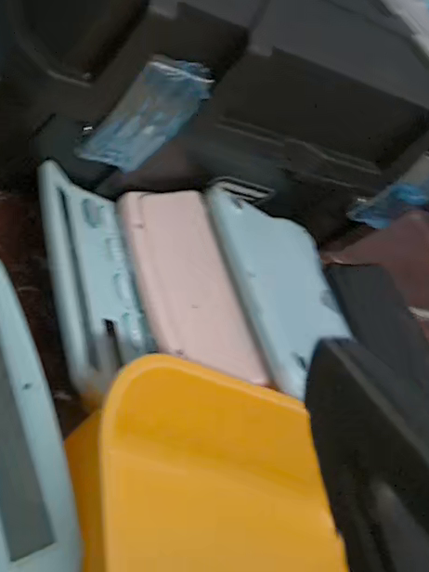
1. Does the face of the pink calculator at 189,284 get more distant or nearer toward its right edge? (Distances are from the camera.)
More distant.
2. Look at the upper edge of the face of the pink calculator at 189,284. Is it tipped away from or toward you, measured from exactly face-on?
Away.
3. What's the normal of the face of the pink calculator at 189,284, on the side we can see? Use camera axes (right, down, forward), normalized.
[0.36, -0.42, -0.84]
